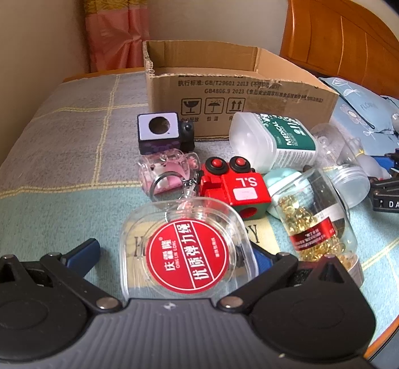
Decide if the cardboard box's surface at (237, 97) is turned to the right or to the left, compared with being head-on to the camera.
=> right
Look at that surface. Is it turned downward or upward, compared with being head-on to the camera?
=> down
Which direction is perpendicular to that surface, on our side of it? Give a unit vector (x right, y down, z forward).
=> [0.24, 0.74, -0.63]
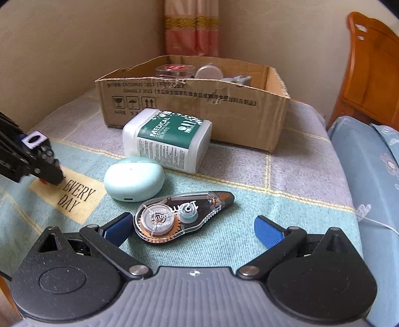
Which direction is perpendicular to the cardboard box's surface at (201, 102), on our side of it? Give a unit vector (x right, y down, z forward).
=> [-0.25, 0.62, -0.74]
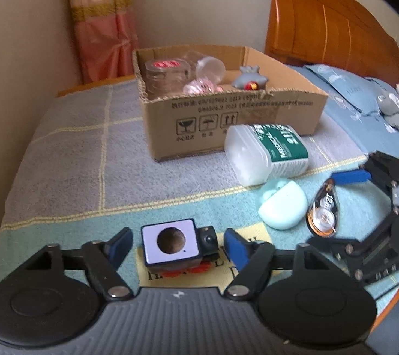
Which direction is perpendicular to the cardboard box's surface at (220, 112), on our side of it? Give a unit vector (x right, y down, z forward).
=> [0.32, 0.73, -0.60]
